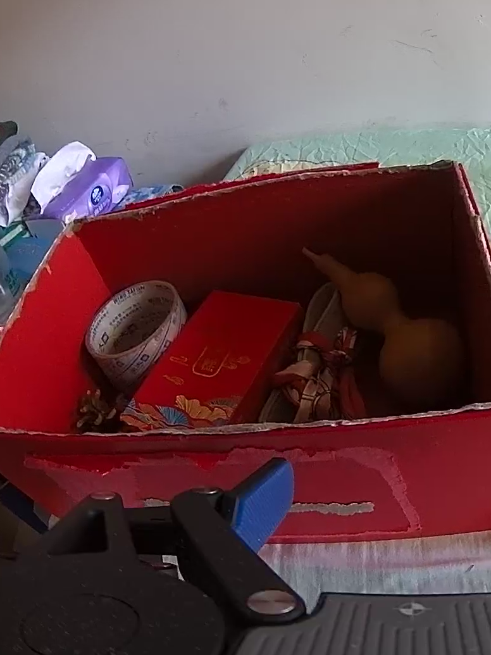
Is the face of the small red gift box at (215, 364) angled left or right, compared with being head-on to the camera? left
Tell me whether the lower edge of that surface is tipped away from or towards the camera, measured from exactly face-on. towards
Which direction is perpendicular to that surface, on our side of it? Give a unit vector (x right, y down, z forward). x=-0.30, y=-0.69, z=-0.66
